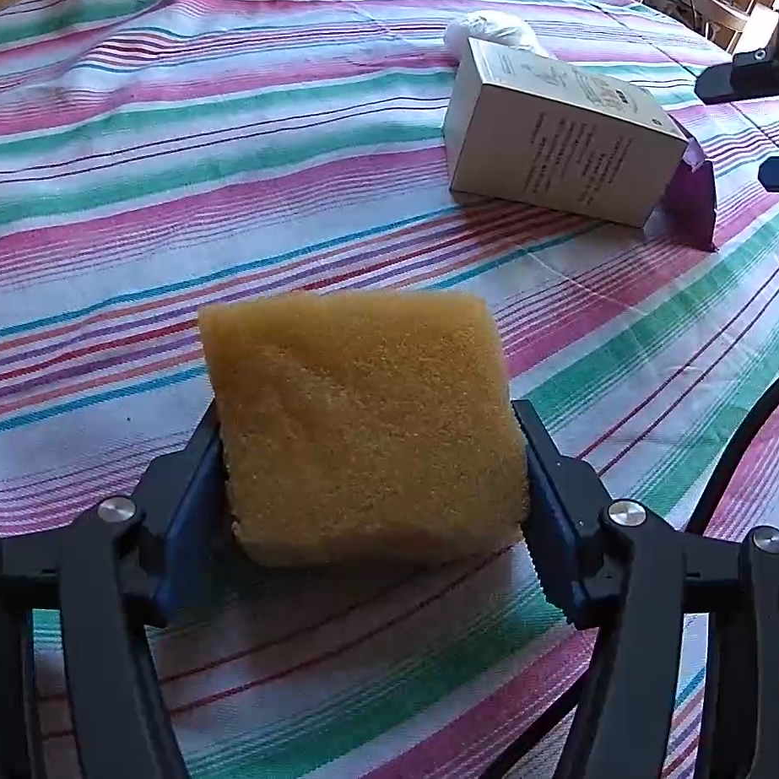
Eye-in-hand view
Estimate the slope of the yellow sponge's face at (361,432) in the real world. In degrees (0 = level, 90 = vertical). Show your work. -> Normal (right, down, forward): (0.11, -0.36, -0.93)
Up: (0.20, -0.49, -0.85)
Result: 11°
